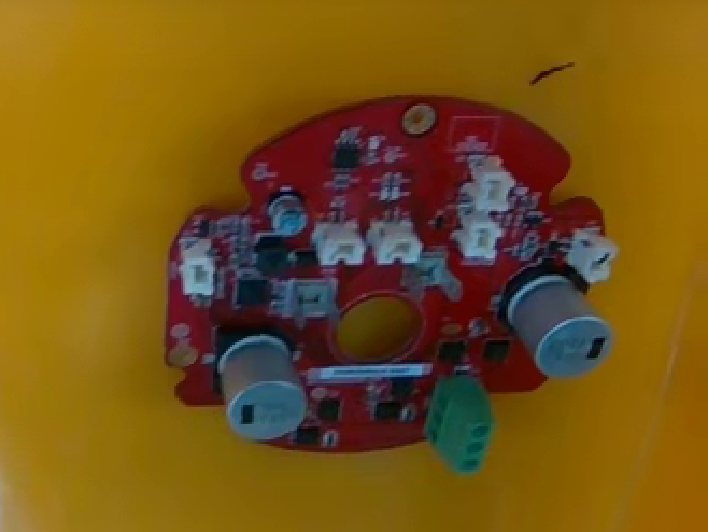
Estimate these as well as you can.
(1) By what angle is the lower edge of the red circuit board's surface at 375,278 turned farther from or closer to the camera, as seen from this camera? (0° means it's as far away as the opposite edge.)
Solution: 35 deg farther
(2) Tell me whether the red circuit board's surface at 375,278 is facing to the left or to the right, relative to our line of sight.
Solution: right
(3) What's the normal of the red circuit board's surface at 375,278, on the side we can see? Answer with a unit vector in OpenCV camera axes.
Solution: (0.28, 0.54, -0.79)
